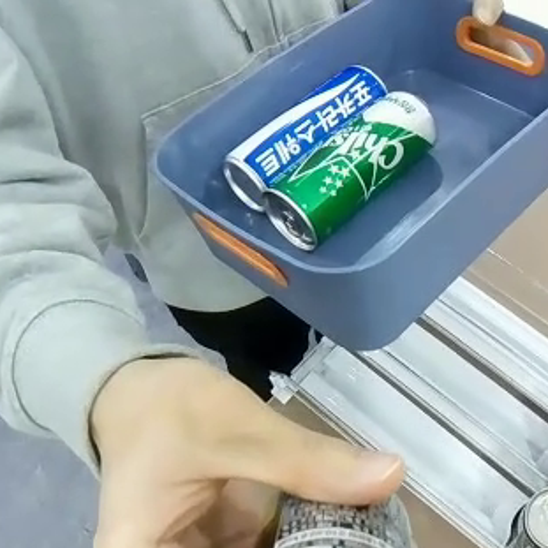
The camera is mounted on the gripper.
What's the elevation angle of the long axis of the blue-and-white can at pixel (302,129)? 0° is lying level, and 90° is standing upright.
1 deg.

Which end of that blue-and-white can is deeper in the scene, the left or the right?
Right.

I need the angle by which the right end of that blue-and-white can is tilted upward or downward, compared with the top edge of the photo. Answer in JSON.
{"direction": "up", "degrees": 38}

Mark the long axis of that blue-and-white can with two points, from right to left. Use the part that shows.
(376,74) and (230,187)

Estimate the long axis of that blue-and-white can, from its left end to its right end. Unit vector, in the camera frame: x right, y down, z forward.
x=0.71, y=-0.66, z=0.26

